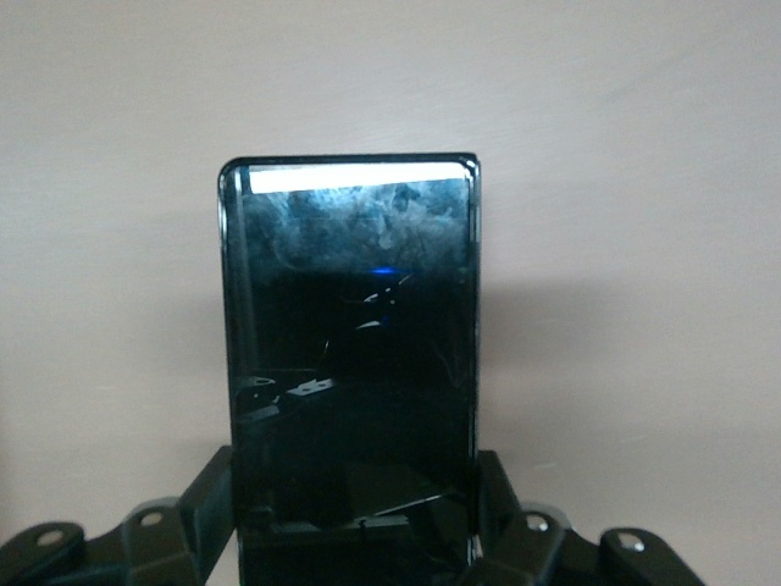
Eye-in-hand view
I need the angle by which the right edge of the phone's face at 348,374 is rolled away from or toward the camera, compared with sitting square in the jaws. 1° toward the camera
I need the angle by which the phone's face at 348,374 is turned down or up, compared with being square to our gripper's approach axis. 0°
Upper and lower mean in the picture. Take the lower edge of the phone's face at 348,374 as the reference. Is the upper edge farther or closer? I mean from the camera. closer
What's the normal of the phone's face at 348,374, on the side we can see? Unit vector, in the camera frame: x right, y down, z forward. x=-0.01, y=0.12, z=-0.99
